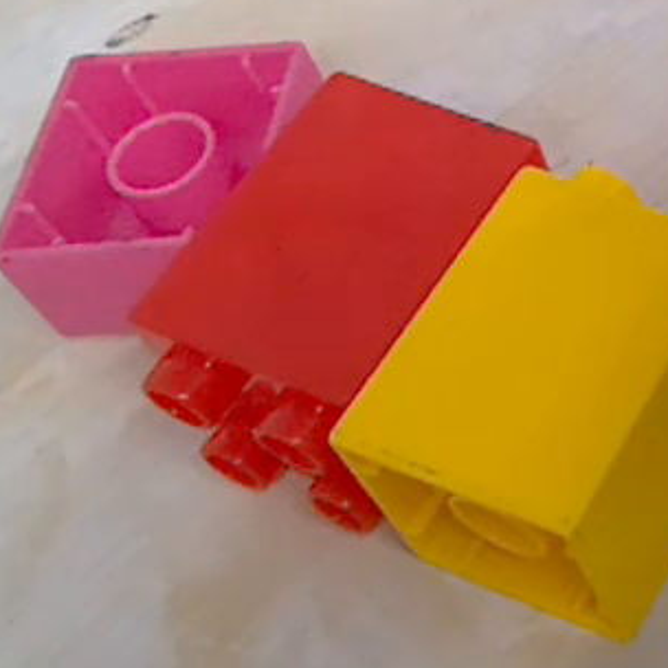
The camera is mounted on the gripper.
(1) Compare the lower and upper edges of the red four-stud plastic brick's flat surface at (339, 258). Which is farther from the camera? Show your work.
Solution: Normal (right, down, forward): (-0.33, -0.50, -0.80)
Result: Upper
